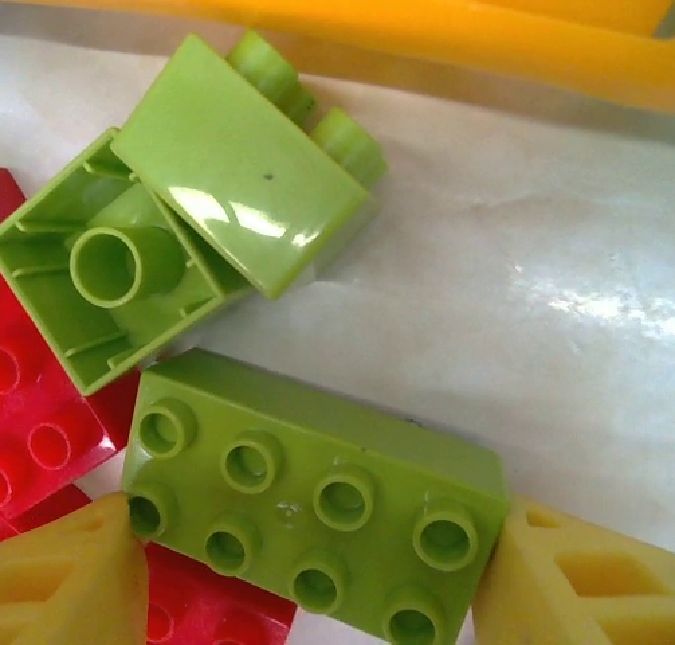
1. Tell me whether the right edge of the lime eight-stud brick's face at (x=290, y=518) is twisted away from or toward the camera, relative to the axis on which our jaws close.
Toward the camera
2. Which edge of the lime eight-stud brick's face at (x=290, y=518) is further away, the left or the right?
The left edge
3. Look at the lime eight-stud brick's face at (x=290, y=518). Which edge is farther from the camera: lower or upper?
The lower edge
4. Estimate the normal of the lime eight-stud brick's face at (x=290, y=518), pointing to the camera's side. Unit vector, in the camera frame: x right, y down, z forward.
(-0.16, 0.10, -0.98)
